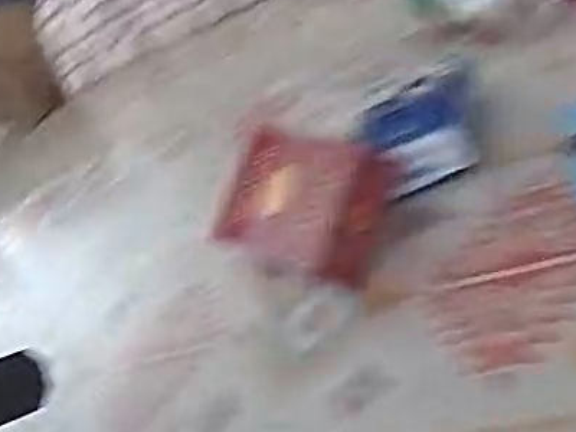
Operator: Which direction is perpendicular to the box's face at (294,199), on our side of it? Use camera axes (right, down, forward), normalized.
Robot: [-0.75, -0.36, -0.56]
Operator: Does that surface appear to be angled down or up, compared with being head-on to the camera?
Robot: up
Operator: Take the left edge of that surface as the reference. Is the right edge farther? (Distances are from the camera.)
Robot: nope
